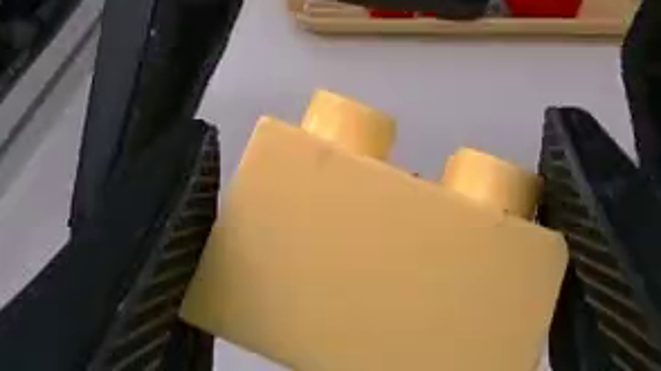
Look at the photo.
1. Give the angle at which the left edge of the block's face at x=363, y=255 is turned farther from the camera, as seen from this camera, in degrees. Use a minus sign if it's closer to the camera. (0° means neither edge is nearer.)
3
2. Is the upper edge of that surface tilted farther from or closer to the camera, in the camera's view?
closer to the camera
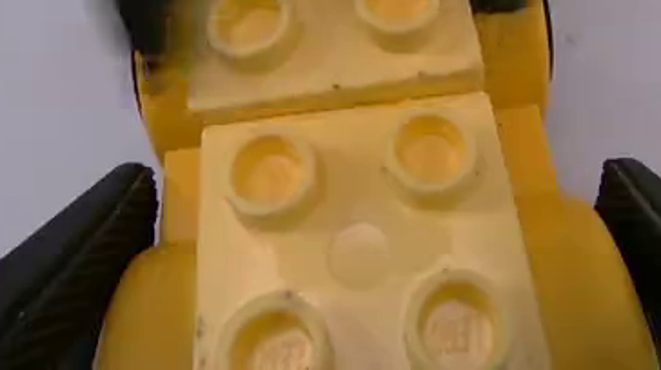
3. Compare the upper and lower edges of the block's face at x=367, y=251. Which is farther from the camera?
the upper edge
